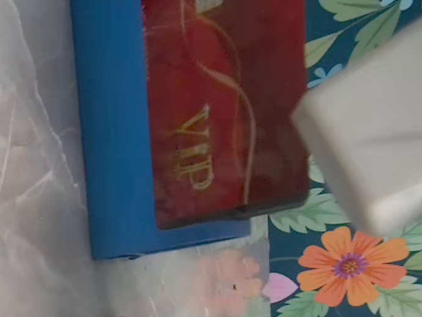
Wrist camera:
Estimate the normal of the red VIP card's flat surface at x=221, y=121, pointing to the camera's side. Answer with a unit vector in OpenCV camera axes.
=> x=0.24, y=-0.23, z=-0.94
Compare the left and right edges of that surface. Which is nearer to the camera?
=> Left
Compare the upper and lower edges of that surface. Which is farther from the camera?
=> Upper
